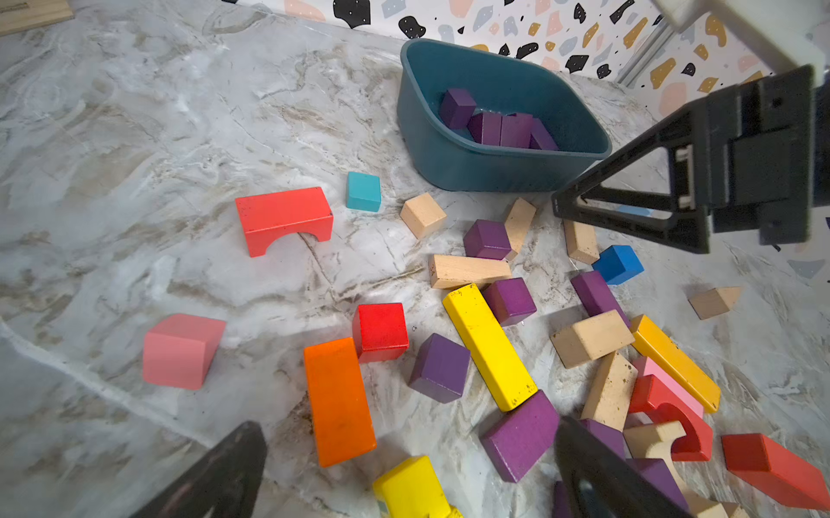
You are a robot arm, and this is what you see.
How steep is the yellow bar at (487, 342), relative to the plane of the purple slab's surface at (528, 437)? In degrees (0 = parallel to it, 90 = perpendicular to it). 5°
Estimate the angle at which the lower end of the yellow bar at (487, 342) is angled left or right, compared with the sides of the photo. 28° right
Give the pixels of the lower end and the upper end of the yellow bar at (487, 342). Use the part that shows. (521, 404) and (458, 287)
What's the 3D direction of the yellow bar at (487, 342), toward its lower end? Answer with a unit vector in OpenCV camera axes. (0.45, 0.84, -0.31)
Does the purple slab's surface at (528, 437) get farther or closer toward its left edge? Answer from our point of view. Closer
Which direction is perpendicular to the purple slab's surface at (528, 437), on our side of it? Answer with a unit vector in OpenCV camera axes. (0.28, -0.54, -0.80)
